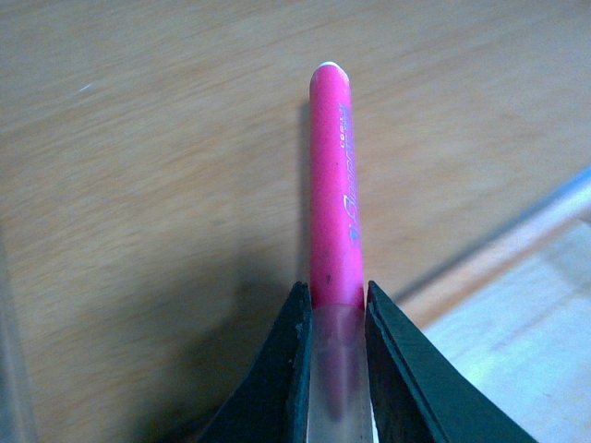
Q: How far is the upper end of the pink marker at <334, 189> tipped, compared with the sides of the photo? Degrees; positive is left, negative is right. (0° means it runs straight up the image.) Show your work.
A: Ends: upper <327, 62>; lower <340, 309>
Result: 3
